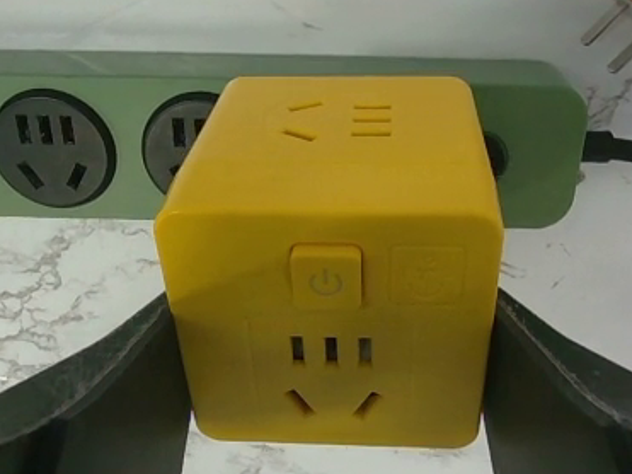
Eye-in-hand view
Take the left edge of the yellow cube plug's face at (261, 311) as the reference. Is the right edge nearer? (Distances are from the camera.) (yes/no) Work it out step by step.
Normal (right, down, forward): [-0.09, 0.56, -0.82]
Result: yes
